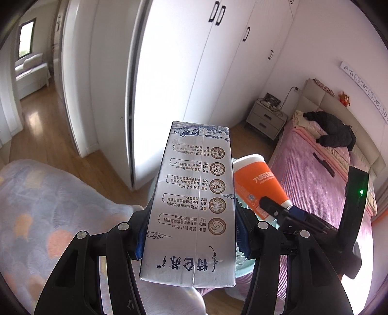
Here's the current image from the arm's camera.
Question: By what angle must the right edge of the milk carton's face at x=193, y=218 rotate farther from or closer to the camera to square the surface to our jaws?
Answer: turn it closer to the camera by 2°

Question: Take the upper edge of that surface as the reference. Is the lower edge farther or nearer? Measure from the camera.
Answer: nearer

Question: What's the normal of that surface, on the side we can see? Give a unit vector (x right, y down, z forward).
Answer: [0.04, -0.70, -0.71]

